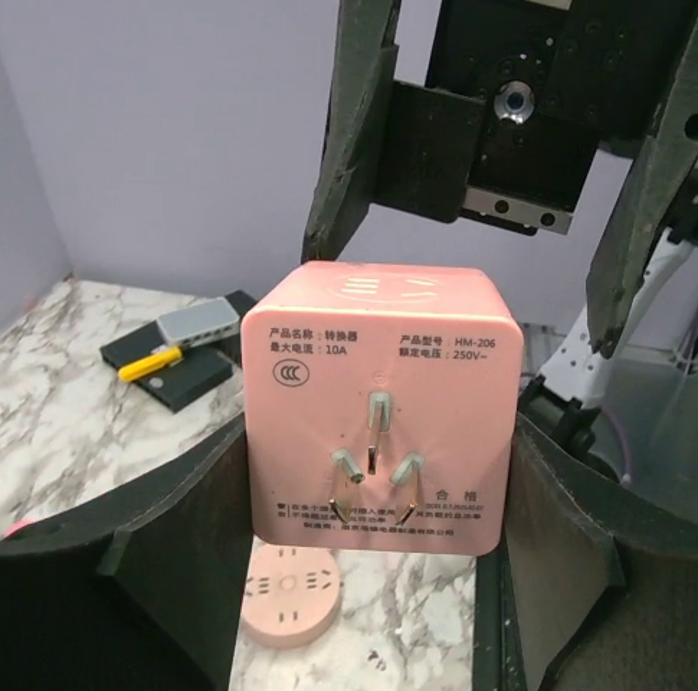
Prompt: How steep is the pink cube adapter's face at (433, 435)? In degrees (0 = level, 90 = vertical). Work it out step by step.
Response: Normal (right, down, forward): x=-0.12, y=0.23, z=-0.96
Up: x=0.02, y=-0.77, z=-0.63
Result: 65 deg

